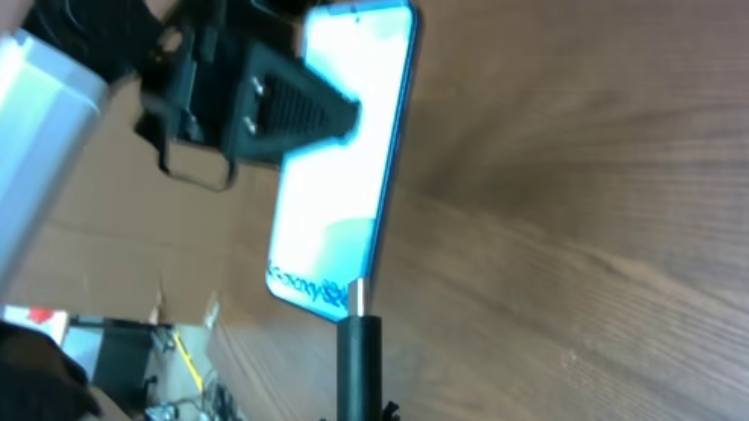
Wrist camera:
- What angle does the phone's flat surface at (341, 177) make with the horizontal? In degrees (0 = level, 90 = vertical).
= 13 degrees.
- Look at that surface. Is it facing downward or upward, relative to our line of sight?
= Up.
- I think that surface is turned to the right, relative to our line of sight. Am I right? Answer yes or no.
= No.
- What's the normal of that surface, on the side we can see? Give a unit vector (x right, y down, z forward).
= [-0.65, -0.11, -0.75]
